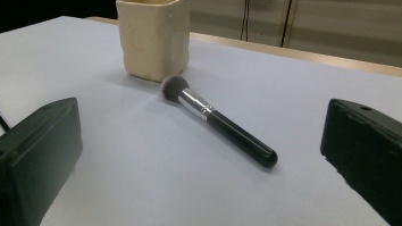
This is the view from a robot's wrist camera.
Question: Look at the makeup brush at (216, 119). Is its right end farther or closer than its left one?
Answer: closer

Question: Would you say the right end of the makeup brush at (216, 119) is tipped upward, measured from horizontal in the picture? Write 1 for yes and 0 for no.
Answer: 0

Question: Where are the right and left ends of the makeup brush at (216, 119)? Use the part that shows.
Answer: (275, 163) and (163, 80)

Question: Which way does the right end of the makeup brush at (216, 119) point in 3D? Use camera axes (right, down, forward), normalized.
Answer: [0.64, 0.49, -0.59]

